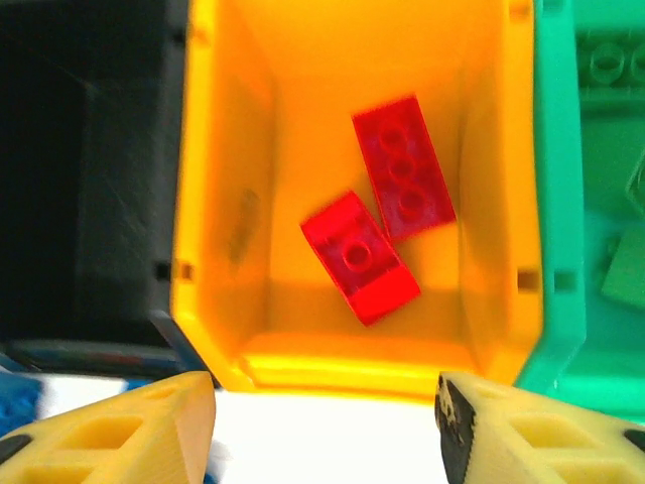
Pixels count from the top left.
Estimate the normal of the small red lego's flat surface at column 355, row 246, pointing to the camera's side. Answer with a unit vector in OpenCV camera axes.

x=-0.22, y=-0.11, z=-0.97

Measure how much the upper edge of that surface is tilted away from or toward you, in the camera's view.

6° away.

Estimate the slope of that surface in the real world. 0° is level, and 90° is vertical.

4°.

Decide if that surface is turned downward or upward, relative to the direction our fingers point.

Up.

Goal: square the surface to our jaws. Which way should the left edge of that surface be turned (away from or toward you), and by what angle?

Turn it 13° toward me.

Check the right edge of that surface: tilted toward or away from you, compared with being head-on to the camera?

Toward.

